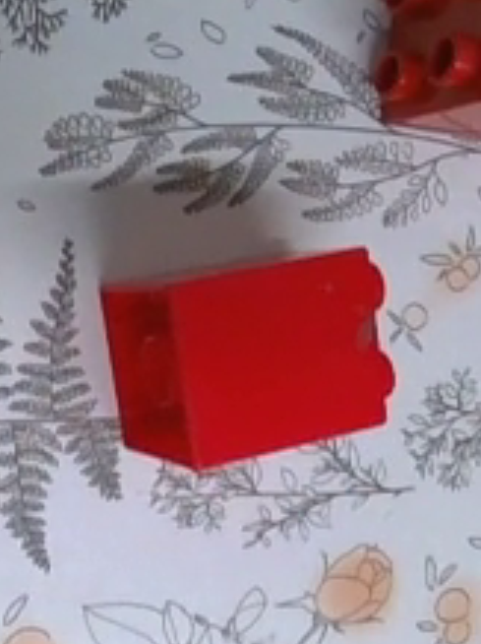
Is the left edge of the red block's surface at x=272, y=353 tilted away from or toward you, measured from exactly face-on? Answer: Toward
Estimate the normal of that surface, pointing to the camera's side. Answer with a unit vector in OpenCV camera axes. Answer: (0.46, 0.01, -0.89)
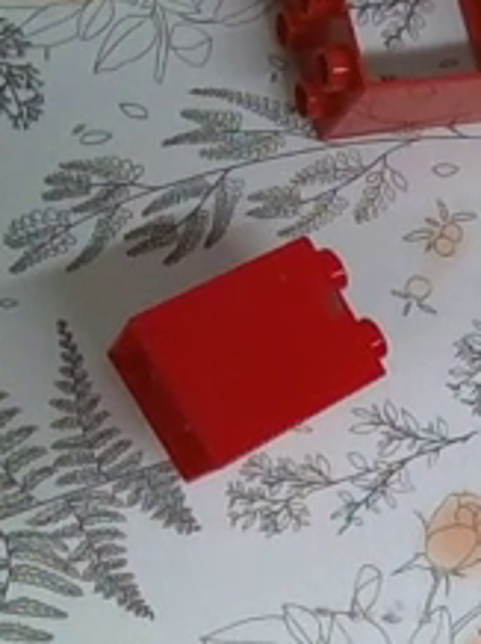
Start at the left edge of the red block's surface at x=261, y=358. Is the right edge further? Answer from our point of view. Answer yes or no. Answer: Yes
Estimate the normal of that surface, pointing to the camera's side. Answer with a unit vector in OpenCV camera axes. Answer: (0.21, -0.22, -0.95)
